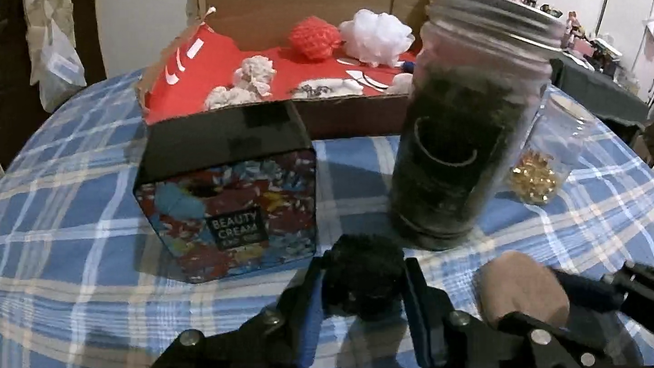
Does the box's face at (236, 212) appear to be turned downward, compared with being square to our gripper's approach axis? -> yes
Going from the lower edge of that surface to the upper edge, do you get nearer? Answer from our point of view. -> yes
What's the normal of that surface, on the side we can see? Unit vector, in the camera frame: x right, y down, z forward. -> x=0.31, y=0.64, z=-0.70
